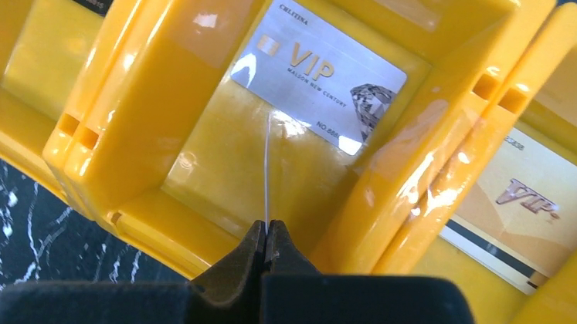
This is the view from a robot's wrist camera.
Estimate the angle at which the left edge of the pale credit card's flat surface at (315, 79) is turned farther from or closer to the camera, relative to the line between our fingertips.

Farther from the camera by 7°

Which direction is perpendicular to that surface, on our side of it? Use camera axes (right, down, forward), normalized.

(-0.10, 0.06, -0.99)

